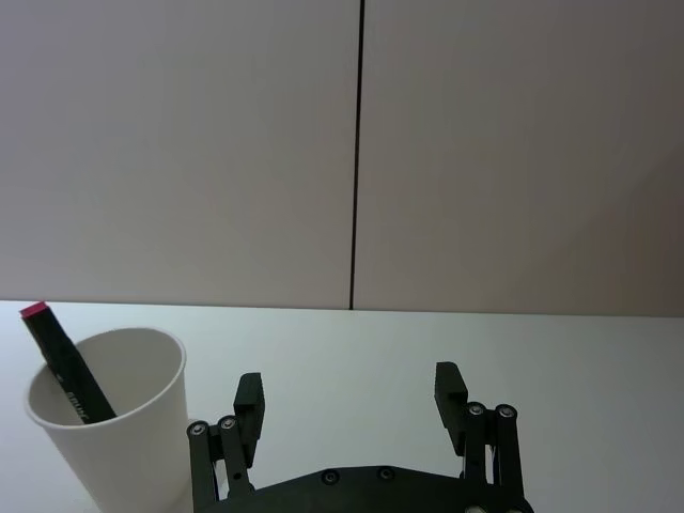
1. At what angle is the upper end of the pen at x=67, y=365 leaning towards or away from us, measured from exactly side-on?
9° towards
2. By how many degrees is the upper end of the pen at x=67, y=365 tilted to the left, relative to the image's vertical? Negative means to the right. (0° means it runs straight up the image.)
31
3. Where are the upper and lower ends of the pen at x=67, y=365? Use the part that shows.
x=32, y=305 and x=103, y=424
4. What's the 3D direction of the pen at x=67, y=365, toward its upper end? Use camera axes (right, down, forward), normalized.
[-0.38, -0.90, -0.20]
